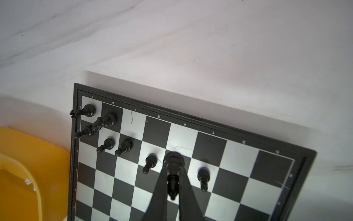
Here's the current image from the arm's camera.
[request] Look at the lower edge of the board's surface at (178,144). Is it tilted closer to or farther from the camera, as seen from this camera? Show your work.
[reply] Normal (right, down, forward): x=-0.19, y=0.19, z=-0.96
Result: farther
